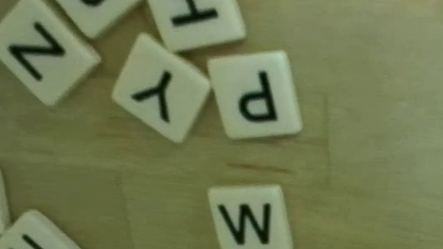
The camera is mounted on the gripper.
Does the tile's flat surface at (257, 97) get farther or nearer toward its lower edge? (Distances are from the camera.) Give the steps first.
Normal (right, down, forward): x=-0.40, y=0.20, z=-0.89
Result: farther

